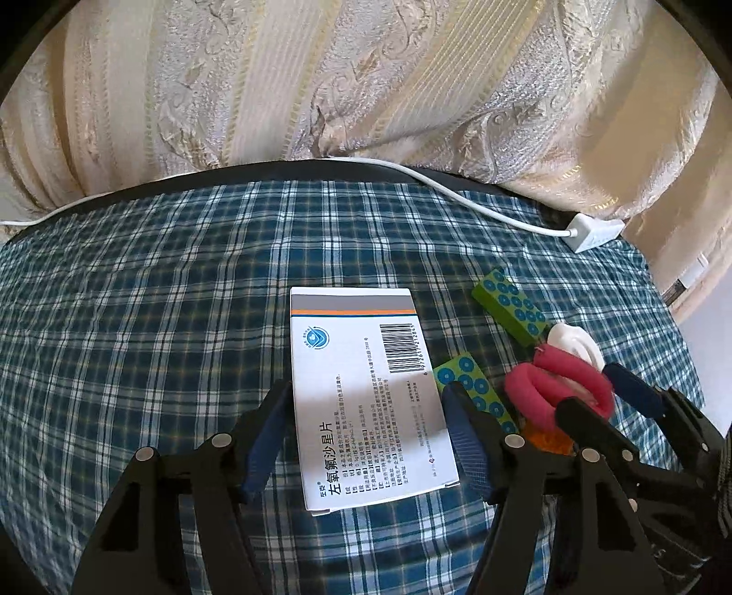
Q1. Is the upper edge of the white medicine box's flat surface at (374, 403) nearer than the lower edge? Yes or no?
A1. No.

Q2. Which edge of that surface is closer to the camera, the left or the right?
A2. Left.

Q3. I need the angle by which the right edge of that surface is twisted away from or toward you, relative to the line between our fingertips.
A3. 11° away.

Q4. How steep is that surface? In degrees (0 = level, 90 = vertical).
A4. 4°.

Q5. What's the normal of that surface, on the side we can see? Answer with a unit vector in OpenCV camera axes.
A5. (0.20, -0.57, -0.80)

